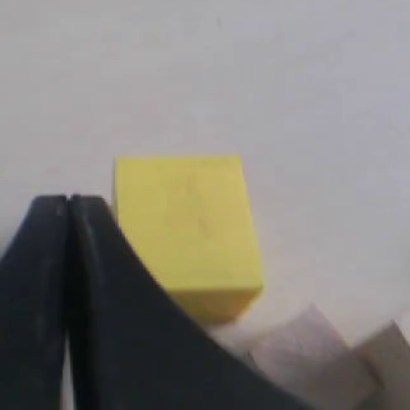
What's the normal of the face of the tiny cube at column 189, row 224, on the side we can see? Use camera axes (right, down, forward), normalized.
[0.18, -0.33, -0.93]
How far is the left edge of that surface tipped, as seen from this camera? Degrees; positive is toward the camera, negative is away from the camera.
10
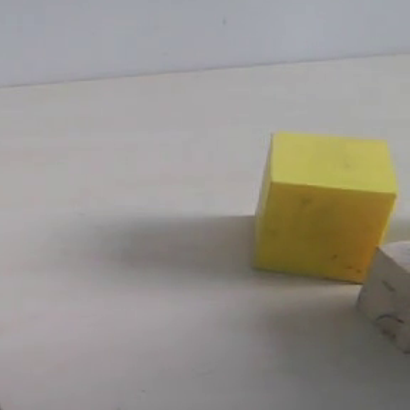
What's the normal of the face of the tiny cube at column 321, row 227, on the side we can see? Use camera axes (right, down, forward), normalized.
[-0.09, 0.54, -0.84]
